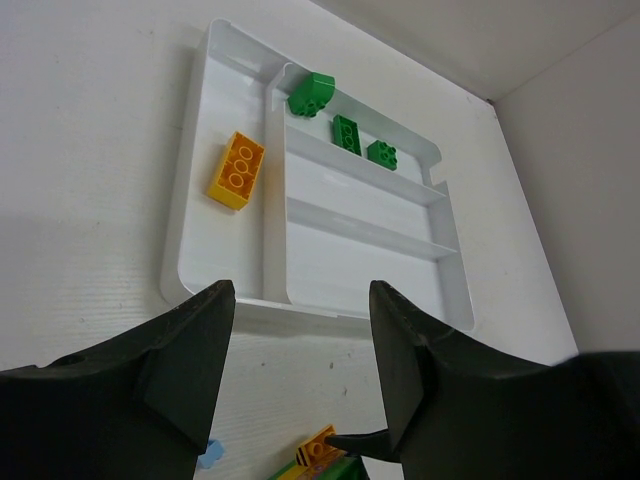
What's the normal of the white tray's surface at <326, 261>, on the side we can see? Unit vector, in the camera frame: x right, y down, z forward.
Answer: x=0.60, y=-0.34, z=-0.72
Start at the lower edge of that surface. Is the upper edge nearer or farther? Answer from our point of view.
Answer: farther
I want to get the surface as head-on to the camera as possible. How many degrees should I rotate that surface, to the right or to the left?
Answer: turn it 40° left
